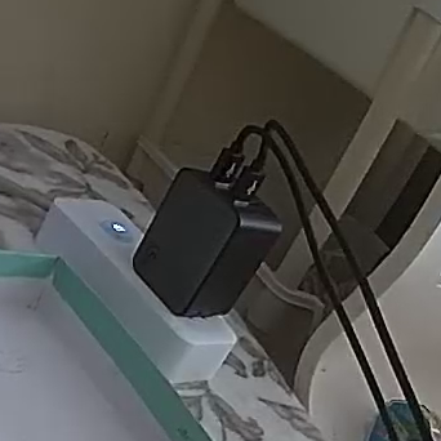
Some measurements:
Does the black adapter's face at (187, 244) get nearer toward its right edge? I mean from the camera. yep
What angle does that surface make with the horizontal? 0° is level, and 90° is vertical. 89°
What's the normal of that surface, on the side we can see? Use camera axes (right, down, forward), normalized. x=-0.56, y=-0.02, z=-0.83
